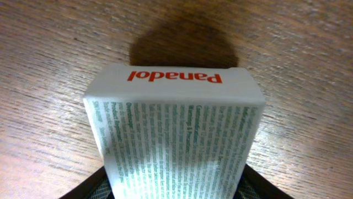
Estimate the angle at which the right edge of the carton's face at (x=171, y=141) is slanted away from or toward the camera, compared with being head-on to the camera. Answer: toward by 4 deg
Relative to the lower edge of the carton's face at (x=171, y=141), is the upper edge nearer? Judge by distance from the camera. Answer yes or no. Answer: yes
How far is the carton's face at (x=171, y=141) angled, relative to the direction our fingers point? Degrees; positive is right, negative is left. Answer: -1
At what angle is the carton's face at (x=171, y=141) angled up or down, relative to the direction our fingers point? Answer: down by 4 deg
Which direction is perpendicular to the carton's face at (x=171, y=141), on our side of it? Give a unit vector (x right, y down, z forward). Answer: x=-0.02, y=0.49, z=-0.87
